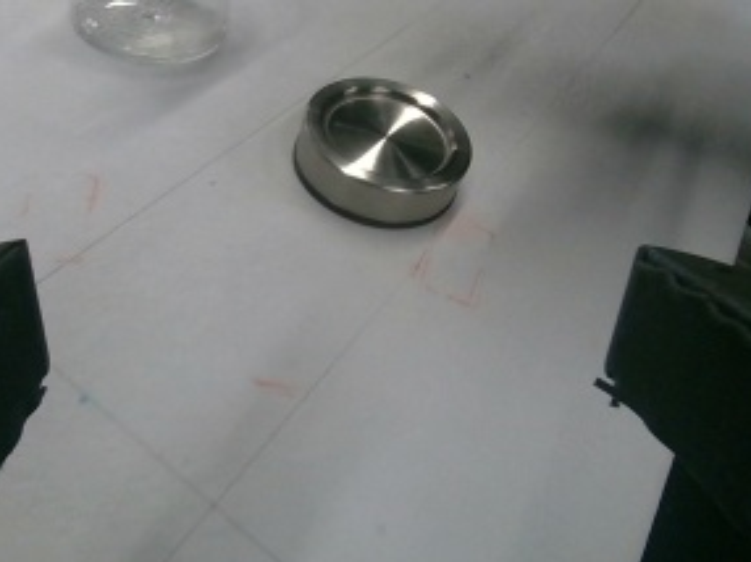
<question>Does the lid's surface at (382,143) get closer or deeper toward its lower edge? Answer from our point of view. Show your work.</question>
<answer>Normal (right, down, forward): (0.27, -0.58, -0.77)
Result: Closer.</answer>
